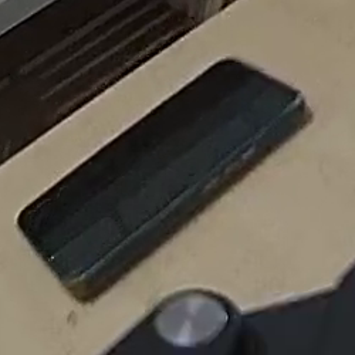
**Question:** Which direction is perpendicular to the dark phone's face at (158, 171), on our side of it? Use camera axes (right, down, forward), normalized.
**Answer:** x=-0.41, y=-0.69, z=-0.60

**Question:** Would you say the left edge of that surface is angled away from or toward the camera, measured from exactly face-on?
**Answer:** Away

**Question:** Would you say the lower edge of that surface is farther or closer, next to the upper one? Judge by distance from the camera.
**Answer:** Closer

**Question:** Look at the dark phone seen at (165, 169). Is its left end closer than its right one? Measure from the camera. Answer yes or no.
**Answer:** Yes

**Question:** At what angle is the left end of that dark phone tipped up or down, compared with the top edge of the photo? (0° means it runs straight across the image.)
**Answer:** Down by 39°

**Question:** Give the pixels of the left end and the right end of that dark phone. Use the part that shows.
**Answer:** (46, 265) and (285, 73)

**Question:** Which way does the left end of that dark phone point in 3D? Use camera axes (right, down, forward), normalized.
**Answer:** x=-0.77, y=0.62, z=-0.19

